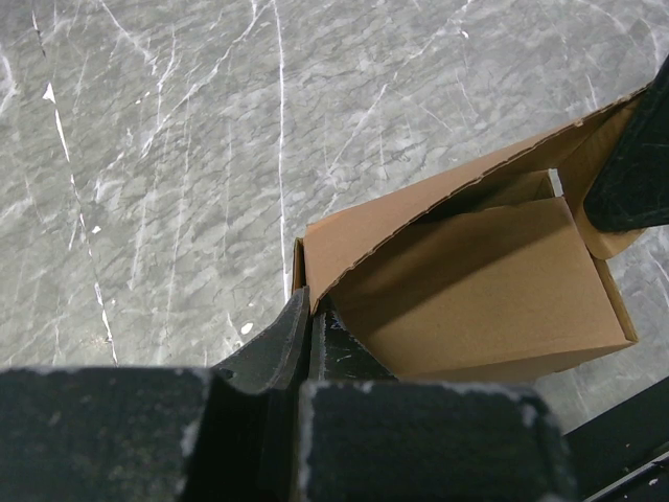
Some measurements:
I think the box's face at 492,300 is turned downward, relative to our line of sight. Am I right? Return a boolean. False
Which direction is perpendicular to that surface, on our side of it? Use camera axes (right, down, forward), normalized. x=-0.10, y=-0.32, z=-0.94
